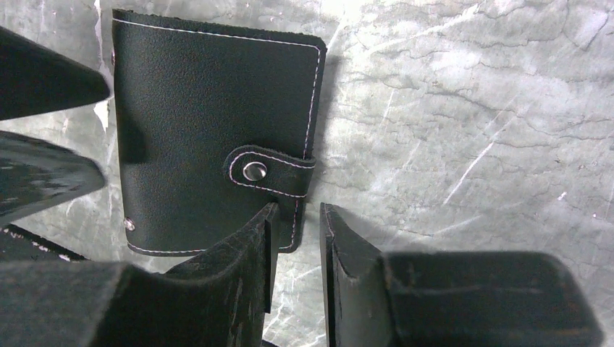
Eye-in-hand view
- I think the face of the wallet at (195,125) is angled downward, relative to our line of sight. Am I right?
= yes
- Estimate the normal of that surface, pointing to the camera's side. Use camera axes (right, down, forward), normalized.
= (0.13, 0.45, -0.88)
